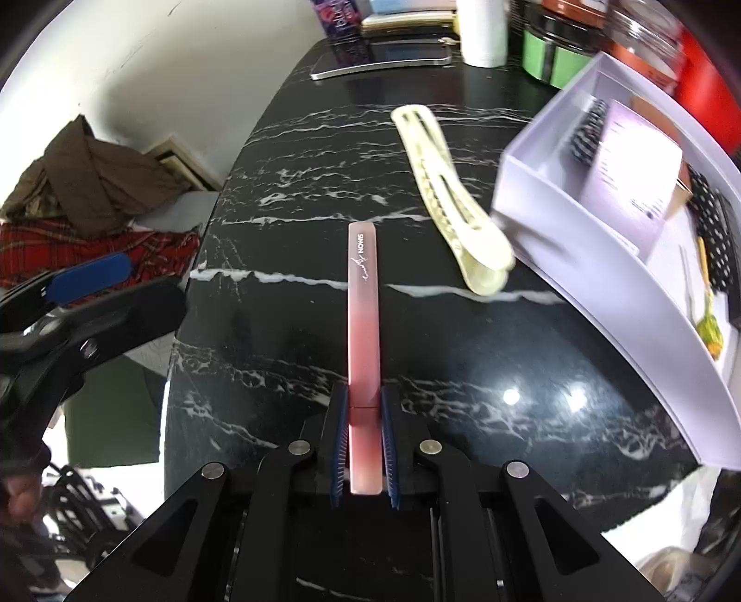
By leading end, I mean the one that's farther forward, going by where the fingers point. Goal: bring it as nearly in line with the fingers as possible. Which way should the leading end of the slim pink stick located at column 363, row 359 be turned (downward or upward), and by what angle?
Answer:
Turn it down by 61°.
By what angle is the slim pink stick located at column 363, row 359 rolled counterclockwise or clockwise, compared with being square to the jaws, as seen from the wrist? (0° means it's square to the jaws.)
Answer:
CCW by 1°.
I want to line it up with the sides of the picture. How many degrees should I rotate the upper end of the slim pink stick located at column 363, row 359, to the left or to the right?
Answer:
Turn it right by 1°.
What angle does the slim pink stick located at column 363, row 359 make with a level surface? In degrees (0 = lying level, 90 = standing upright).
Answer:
1°.
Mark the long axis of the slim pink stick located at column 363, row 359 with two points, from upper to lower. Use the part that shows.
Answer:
column 362, row 222 and column 366, row 494
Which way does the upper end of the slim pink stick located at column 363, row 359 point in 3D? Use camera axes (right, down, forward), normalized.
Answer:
[-0.02, -0.96, 0.29]
